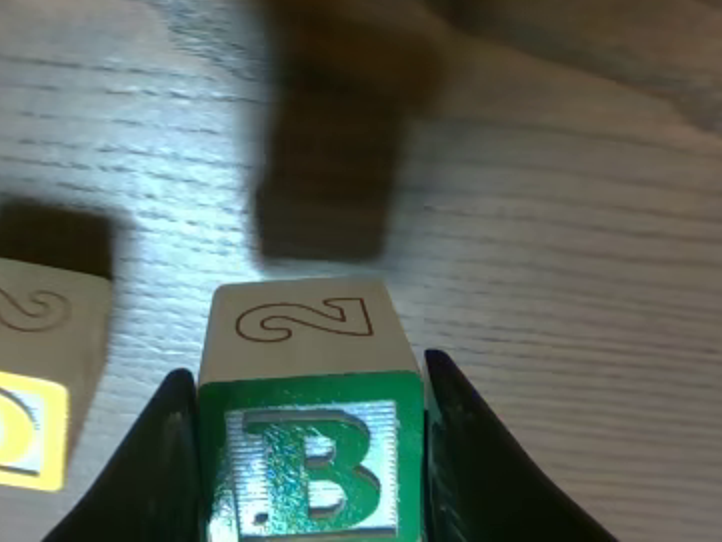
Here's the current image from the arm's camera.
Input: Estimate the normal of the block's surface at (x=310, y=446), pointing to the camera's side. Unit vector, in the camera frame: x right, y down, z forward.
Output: (0.15, 0.29, -0.95)
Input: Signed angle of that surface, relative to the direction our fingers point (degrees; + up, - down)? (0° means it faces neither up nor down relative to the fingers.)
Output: 16
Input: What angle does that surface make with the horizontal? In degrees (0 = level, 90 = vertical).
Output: 19°
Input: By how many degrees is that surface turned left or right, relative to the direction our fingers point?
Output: 3° right
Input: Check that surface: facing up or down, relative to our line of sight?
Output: down
